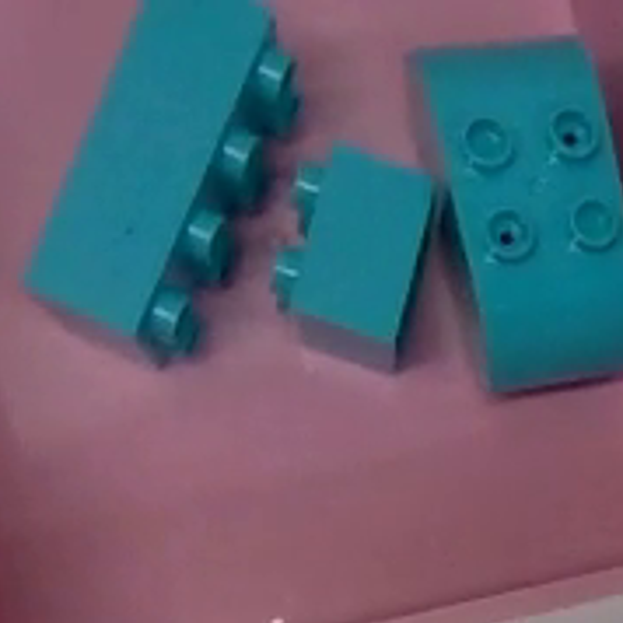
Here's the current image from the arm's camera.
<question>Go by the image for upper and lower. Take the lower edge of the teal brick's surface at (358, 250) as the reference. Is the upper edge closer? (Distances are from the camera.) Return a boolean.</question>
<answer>False</answer>
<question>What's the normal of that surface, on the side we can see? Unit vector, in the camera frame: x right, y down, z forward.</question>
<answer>x=-0.04, y=-0.21, z=-0.98</answer>
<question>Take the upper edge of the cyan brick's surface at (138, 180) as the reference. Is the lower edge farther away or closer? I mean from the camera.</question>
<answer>Closer</answer>
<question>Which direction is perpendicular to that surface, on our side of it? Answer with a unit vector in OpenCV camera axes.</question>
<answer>x=-0.05, y=-0.22, z=-0.97</answer>
